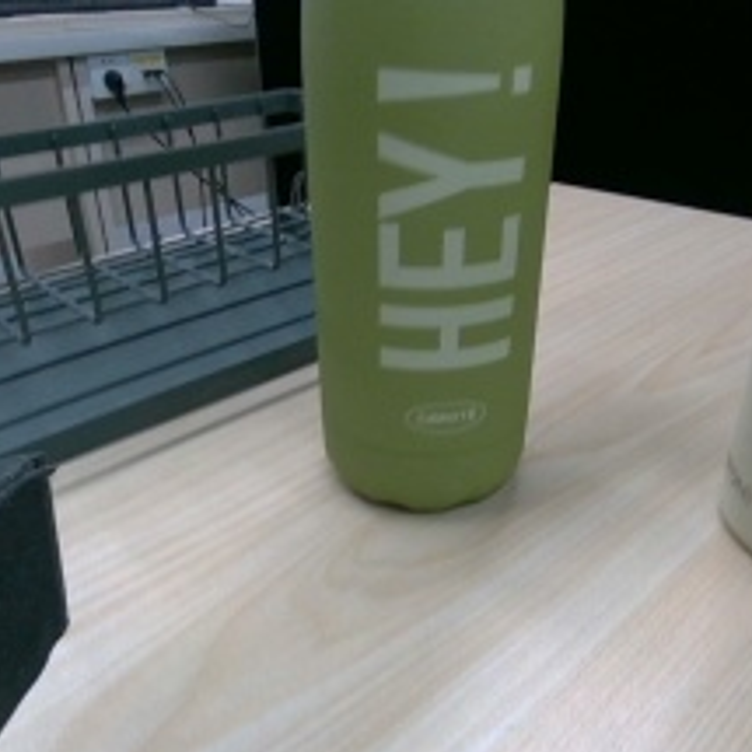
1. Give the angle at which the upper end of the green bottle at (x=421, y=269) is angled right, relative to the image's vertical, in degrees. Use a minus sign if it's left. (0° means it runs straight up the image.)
3
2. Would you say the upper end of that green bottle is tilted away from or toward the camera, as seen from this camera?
toward
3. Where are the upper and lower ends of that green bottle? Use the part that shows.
(x=434, y=0) and (x=409, y=508)
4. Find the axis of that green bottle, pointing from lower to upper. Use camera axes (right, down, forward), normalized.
(0.02, -0.88, -0.47)
